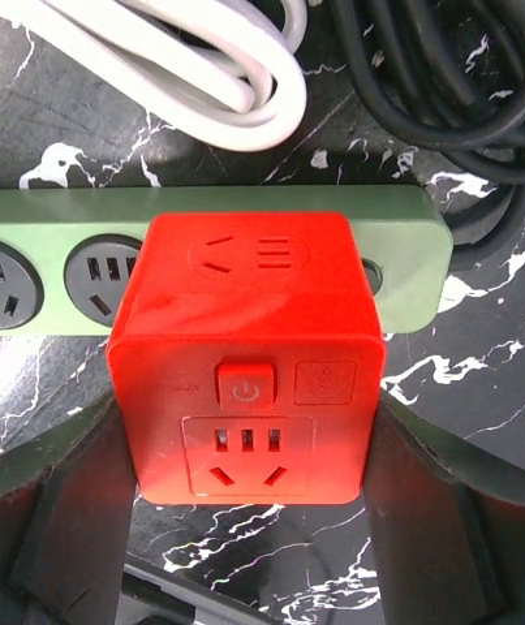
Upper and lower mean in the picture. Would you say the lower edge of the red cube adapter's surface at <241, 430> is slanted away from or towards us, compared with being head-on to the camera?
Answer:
Away.
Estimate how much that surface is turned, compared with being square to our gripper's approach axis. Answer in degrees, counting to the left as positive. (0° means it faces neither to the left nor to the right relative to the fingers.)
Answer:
0
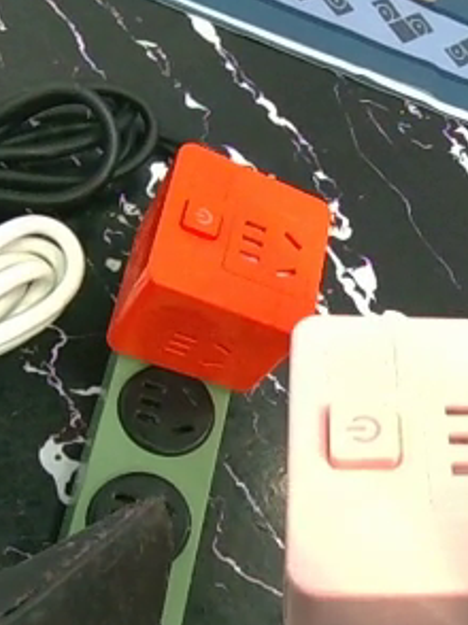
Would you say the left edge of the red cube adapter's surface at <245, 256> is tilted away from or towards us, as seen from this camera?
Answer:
Towards.
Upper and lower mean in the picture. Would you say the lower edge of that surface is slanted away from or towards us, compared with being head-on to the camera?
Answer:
Towards.
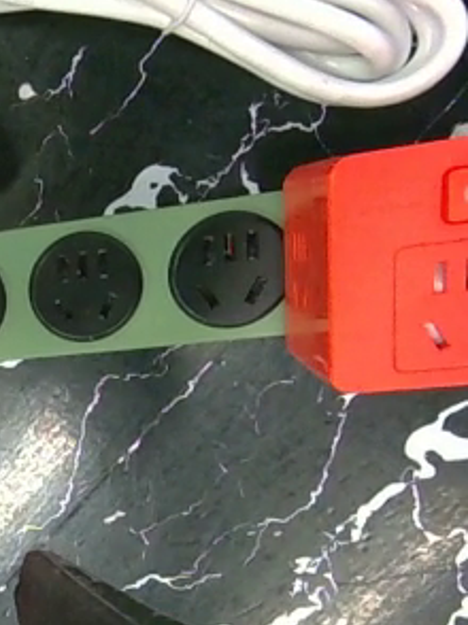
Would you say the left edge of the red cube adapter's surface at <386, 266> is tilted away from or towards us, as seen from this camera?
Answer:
Towards.
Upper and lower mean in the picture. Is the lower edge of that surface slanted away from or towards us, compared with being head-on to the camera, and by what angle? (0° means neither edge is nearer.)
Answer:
Away by 4 degrees.
